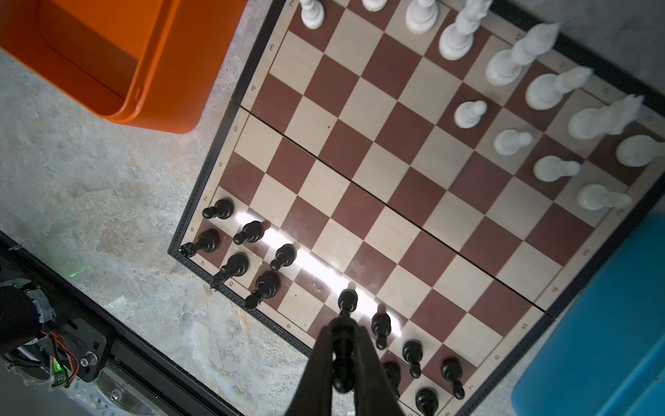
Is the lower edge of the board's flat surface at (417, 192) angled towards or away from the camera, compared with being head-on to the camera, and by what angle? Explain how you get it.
Normal (right, down, forward): (-0.19, 0.15, -0.97)
Result: 6° away
